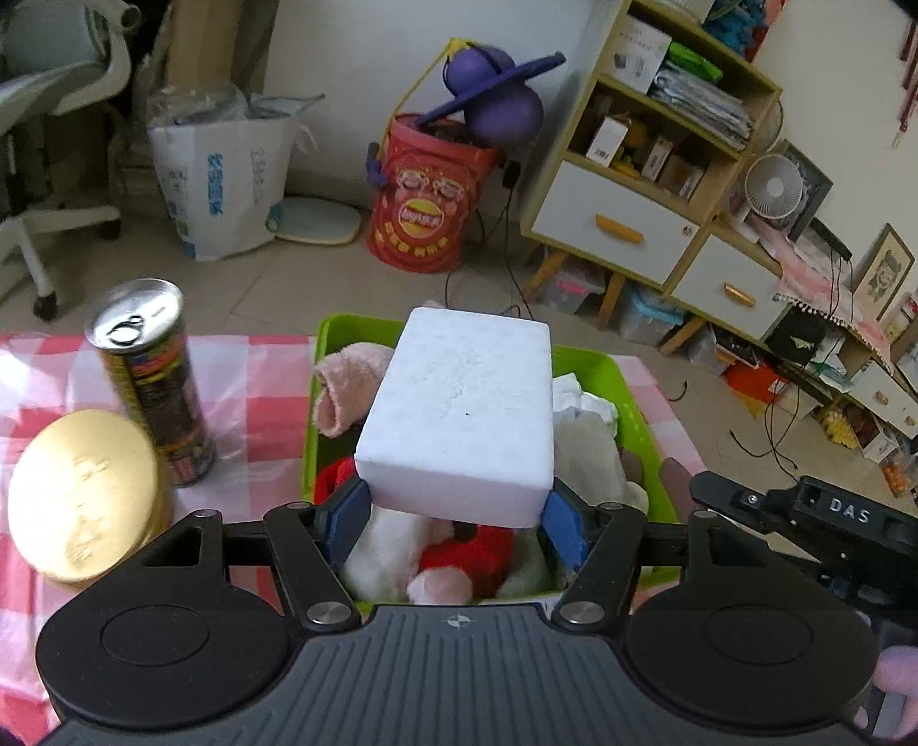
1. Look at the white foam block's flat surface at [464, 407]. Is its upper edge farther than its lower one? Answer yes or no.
Yes
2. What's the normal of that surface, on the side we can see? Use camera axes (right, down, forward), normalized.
(0.04, -0.74, -0.68)
